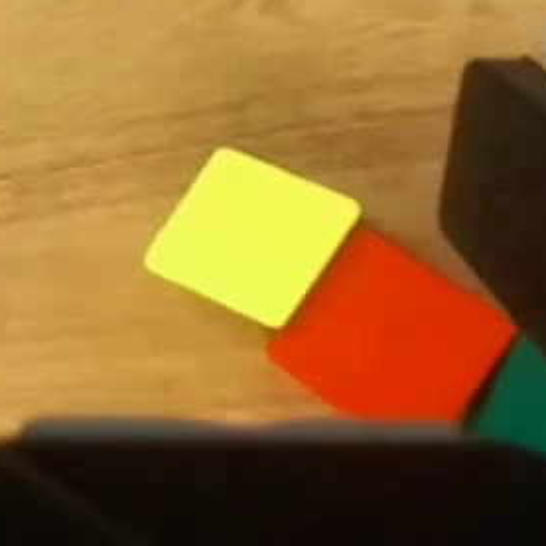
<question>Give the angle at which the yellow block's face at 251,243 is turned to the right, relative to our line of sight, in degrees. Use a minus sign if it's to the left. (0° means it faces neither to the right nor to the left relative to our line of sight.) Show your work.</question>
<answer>Normal (right, down, forward): (-0.02, 0.04, -1.00)
Result: -2</answer>
